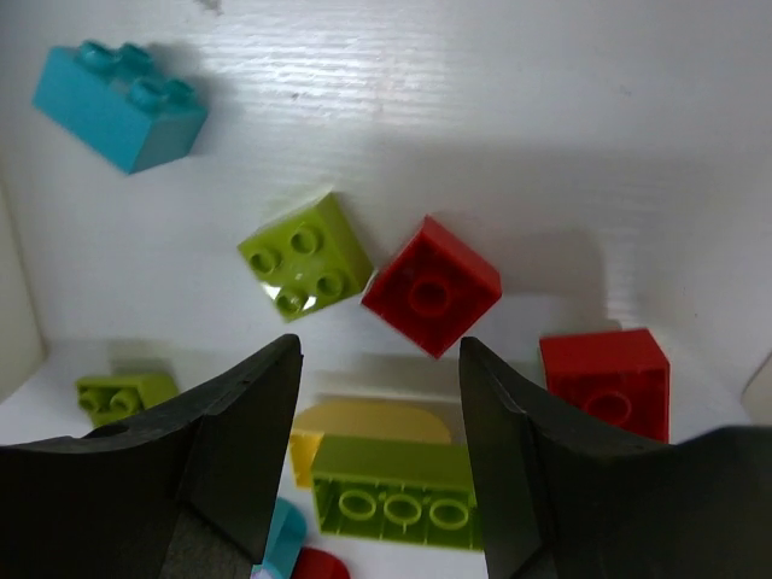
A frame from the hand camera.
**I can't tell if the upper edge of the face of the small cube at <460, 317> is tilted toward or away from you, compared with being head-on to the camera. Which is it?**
Toward

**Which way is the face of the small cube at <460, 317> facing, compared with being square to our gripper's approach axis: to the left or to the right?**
Left

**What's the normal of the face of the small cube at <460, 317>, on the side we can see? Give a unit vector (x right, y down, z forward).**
(-0.20, 0.41, -0.89)

